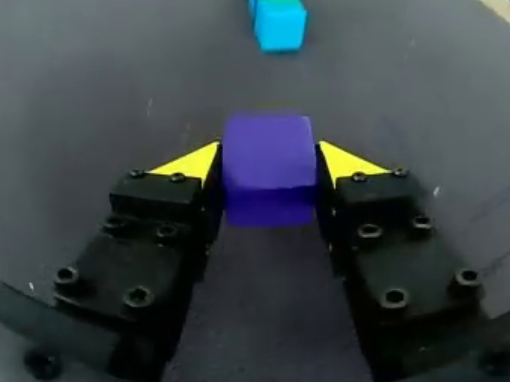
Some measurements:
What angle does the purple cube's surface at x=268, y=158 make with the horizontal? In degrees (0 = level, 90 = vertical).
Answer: 9 deg
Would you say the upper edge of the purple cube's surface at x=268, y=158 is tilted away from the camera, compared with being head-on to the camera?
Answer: yep
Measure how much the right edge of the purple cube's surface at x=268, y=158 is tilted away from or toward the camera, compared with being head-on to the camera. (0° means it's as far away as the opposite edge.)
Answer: 4 deg away from the camera
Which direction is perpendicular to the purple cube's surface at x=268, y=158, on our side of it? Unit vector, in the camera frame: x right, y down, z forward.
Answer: x=0.03, y=-0.36, z=-0.93
